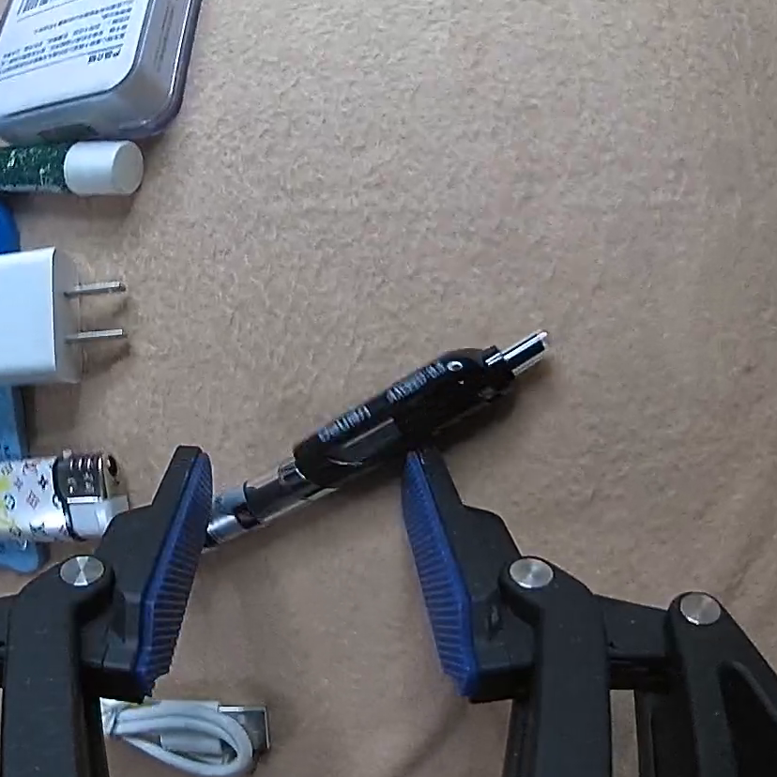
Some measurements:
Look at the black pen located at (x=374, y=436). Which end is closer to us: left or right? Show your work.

Ends: right (x=544, y=329); left (x=198, y=532)
Axis, left to right (right, down, forward): x=0.84, y=-0.52, z=-0.15
Result: right

